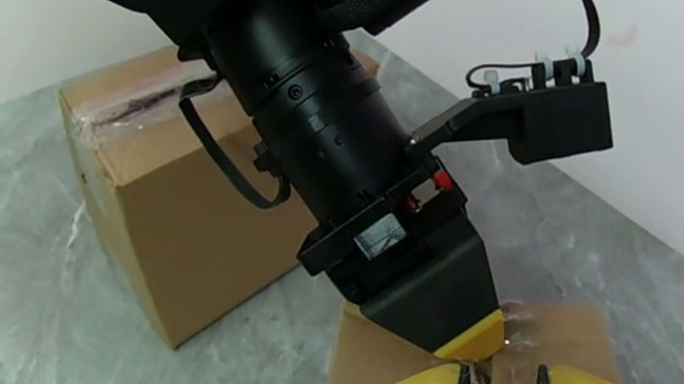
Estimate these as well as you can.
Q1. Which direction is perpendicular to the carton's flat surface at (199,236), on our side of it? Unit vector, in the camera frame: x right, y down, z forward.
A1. x=0.72, y=0.48, z=-0.50

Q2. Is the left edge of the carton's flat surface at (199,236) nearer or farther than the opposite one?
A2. nearer

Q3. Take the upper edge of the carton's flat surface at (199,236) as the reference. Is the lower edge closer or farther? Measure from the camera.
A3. farther

